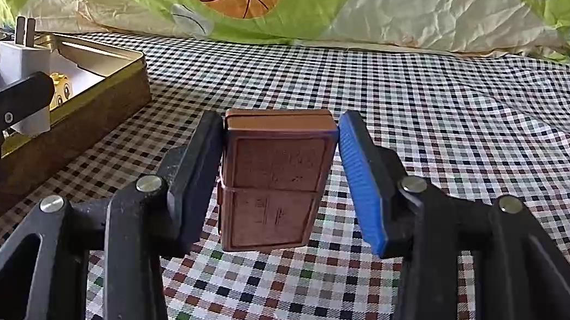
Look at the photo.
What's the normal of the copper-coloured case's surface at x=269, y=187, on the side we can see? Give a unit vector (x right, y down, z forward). (0.16, 0.59, -0.79)
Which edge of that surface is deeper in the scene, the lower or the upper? Lower.
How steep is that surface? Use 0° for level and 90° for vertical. 86 degrees.
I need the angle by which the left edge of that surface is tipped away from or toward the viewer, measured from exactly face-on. Toward by 9 degrees.
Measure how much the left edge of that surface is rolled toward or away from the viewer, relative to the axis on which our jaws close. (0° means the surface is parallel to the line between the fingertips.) Toward by 8 degrees.
